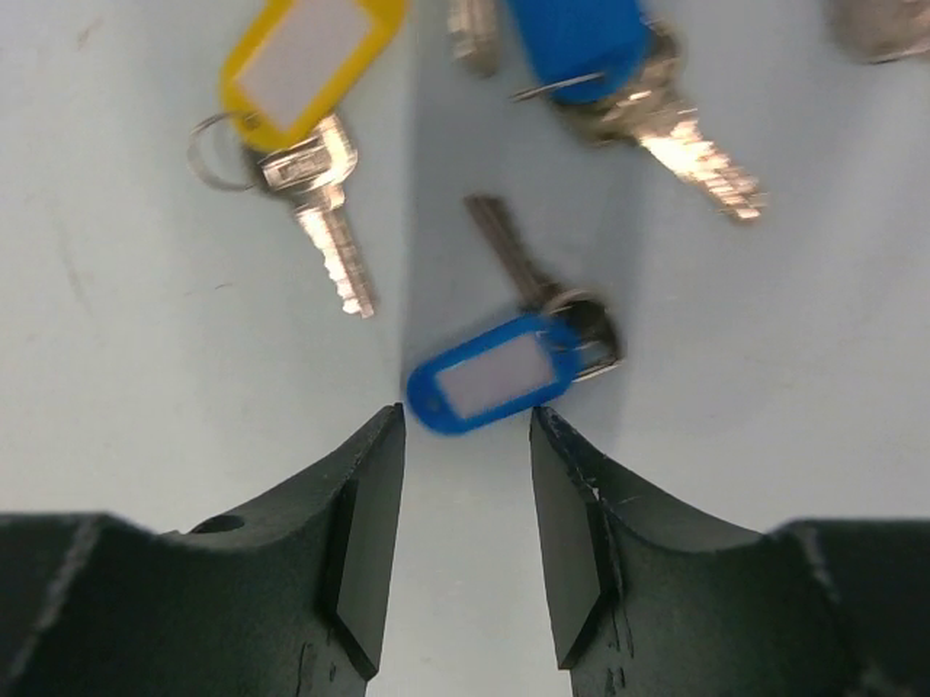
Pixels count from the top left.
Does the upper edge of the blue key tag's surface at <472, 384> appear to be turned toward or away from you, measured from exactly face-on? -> toward
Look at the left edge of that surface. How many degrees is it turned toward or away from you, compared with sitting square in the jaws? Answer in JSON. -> {"direction": "away", "degrees": 9}
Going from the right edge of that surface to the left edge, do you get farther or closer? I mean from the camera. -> farther
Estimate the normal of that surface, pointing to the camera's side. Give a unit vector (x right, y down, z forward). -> [-0.17, 0.41, -0.90]
